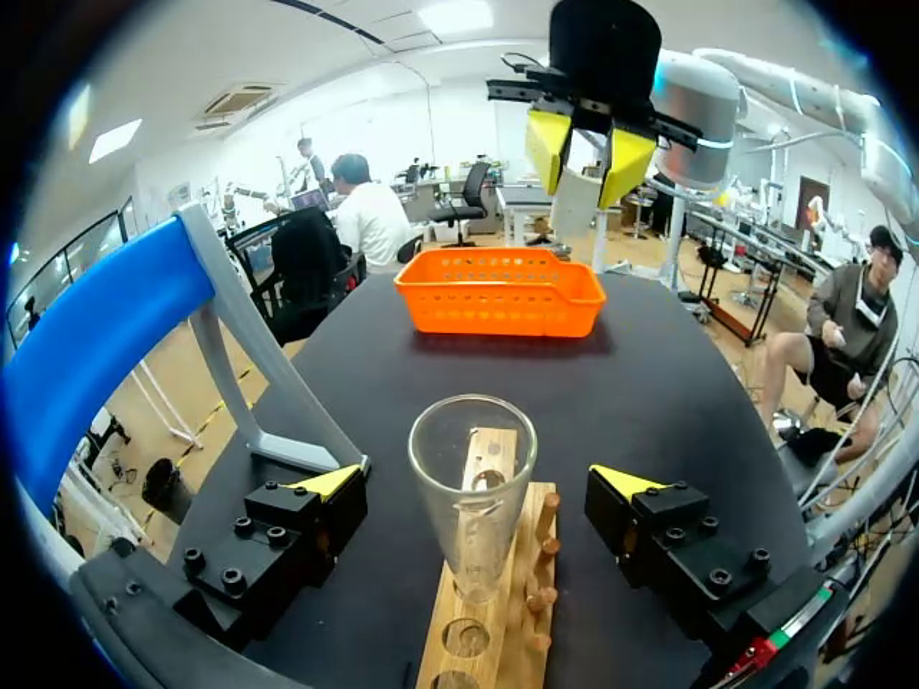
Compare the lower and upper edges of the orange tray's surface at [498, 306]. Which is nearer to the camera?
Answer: The upper edge
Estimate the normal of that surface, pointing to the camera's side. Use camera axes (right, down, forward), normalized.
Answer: [-0.18, 0.69, -0.70]
